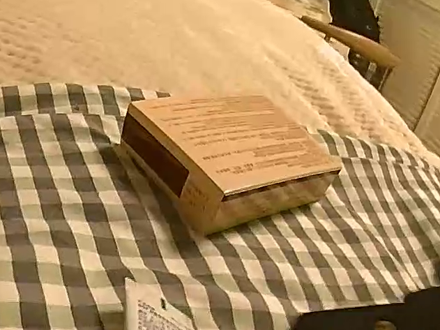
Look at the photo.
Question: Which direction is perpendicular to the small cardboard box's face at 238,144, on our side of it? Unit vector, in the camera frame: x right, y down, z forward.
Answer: x=0.37, y=-0.74, z=-0.57

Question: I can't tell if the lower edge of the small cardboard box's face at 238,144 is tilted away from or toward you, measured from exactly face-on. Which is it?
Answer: Toward me.

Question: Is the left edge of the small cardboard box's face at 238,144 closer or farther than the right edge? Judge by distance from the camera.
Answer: Closer.

